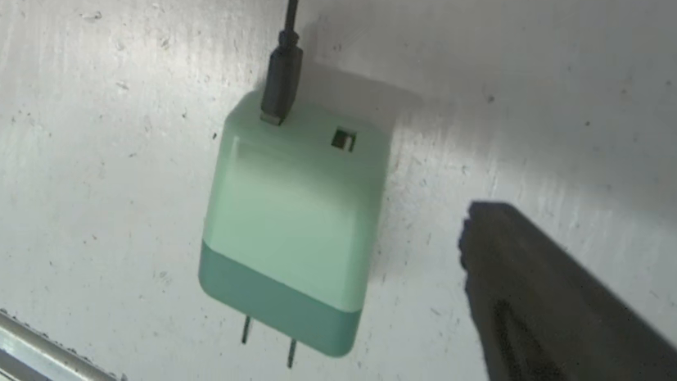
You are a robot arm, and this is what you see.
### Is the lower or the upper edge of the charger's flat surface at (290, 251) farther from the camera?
lower

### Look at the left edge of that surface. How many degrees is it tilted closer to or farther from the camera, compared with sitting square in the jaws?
20° farther

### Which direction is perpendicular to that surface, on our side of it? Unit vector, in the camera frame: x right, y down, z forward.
[-0.09, 0.46, -0.88]

